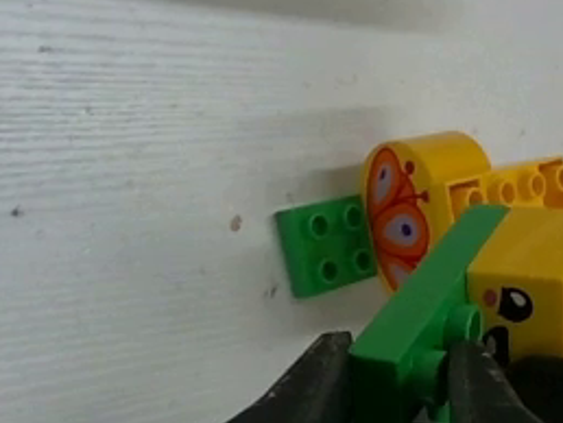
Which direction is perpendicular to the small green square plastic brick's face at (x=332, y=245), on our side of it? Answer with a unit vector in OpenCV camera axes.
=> (0.49, -0.09, -0.87)
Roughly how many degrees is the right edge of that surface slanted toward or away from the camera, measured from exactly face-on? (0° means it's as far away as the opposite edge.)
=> 33° away.
